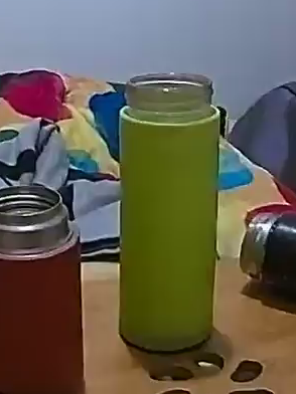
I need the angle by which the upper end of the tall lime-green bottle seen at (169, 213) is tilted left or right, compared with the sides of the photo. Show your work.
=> Ends: upper (167, 74); lower (168, 351)
Result: 0 degrees.
